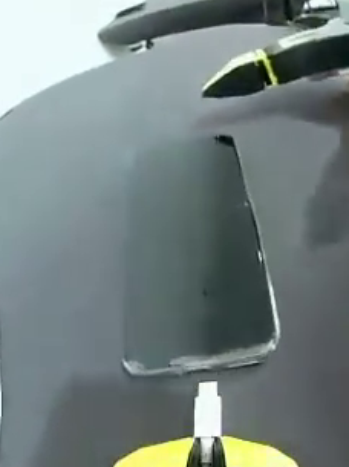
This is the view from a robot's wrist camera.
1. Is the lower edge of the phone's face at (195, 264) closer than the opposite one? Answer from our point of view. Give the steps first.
Normal (right, down, forward): x=-0.32, y=-0.63, z=-0.70
Result: yes
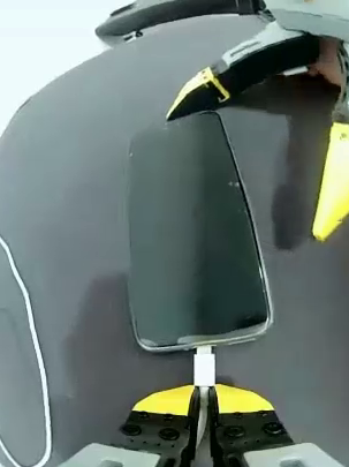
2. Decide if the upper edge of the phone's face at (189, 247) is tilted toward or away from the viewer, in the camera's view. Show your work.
Normal (right, down, forward): x=-0.35, y=-0.41, z=-0.84
Result: away from the viewer
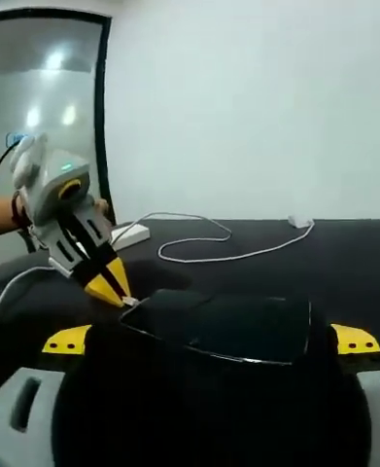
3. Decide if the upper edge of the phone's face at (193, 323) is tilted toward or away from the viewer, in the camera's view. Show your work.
Normal (right, down, forward): x=-0.16, y=-0.97, z=-0.19
Result: away from the viewer
